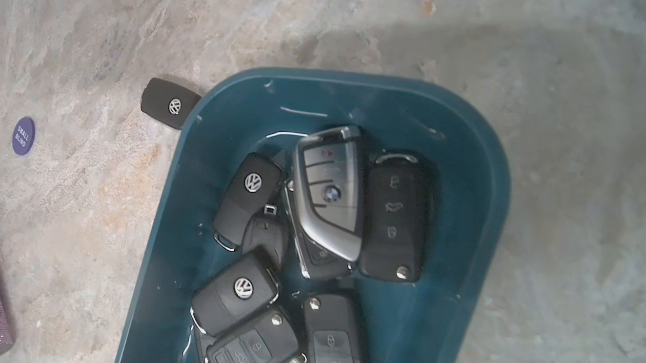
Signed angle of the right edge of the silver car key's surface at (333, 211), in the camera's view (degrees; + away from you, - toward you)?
3
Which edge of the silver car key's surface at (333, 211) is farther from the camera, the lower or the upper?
upper
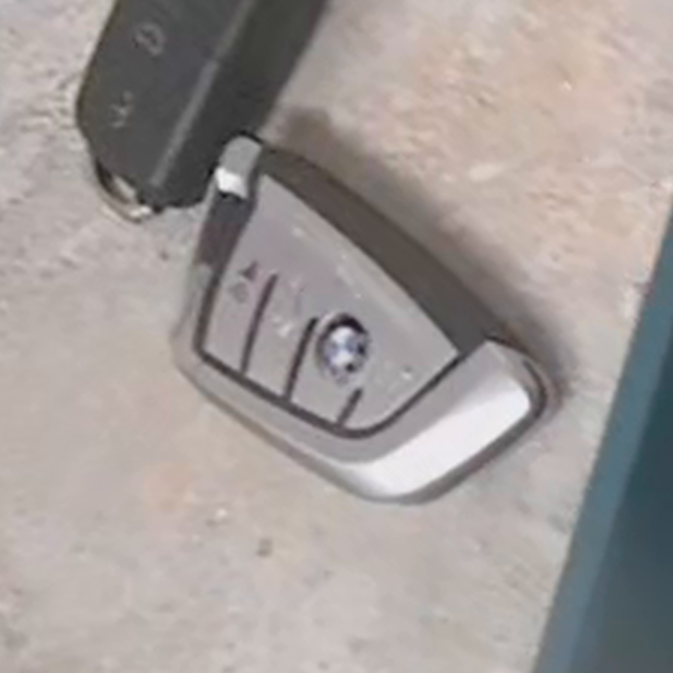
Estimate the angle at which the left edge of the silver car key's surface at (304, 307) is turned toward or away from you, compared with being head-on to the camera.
47 degrees away
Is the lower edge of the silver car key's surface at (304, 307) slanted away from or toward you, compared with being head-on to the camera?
toward
